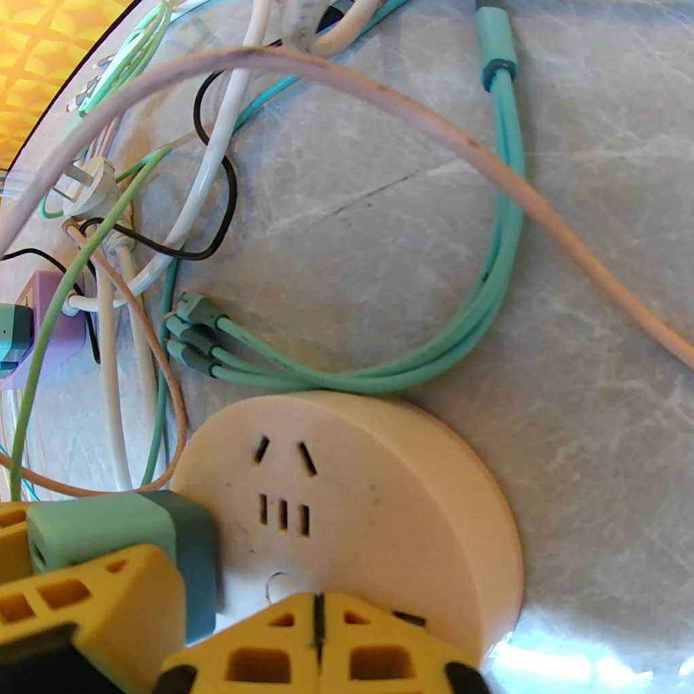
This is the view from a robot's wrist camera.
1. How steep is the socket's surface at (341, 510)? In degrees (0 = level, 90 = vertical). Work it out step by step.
Normal (right, down, forward): (-0.57, -0.03, -0.82)
Up: (-0.59, -0.02, -0.81)
Result: 1°
